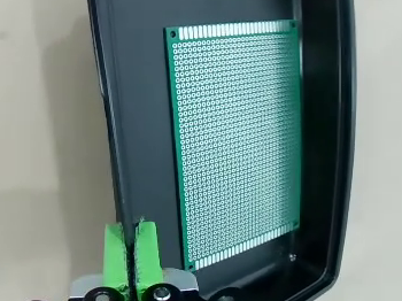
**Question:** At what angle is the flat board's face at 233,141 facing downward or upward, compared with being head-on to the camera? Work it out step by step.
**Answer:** Normal (right, down, forward): (0.53, 0.23, -0.81)
Result: 15° downward

